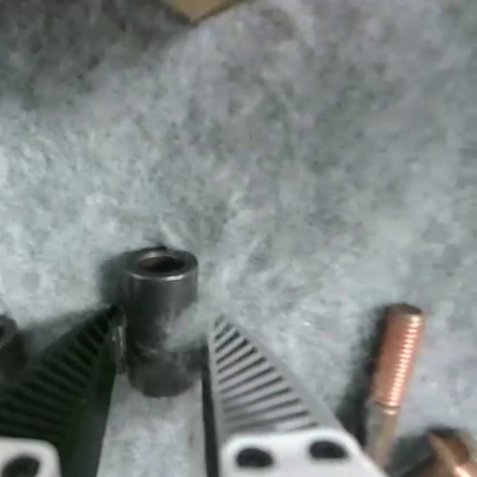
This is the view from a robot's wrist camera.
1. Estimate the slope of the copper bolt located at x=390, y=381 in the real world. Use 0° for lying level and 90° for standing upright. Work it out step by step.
Ends: upper x=408, y=304; lower x=372, y=463
Axis, lower to upper (right, down, forward): x=0.04, y=-0.91, z=-0.40
Up: x=0.15, y=0.43, z=-0.89
Result: 1°.
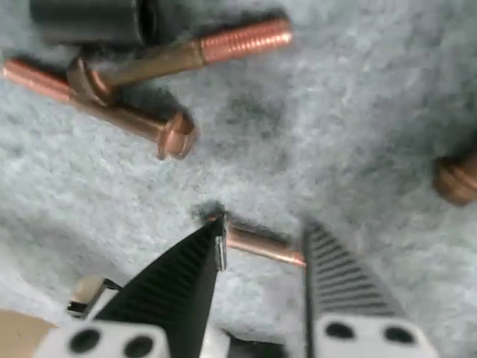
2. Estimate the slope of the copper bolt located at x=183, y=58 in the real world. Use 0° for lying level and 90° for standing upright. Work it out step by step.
Ends: right x=290, y=25; left x=73, y=91
Axis, left to right (right, down, forward): x=0.94, y=-0.17, z=-0.28
Up: x=-0.18, y=0.62, z=-0.76
Result: 4°.
